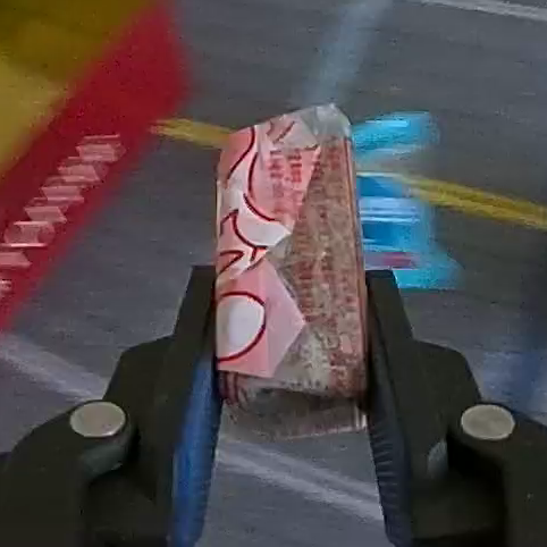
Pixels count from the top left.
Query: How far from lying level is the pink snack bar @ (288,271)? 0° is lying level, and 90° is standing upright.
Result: 7 degrees
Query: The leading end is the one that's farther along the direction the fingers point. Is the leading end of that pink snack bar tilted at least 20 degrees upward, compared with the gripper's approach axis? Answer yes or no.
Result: Yes
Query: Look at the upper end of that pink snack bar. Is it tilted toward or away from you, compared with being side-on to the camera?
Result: Away from me
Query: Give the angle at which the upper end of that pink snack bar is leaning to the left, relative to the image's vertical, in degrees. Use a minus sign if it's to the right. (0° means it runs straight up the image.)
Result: 1
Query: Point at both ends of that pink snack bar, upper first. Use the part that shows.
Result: (287,106) and (290,436)
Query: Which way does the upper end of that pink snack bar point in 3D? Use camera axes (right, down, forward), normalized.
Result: (0.00, -0.92, 0.39)
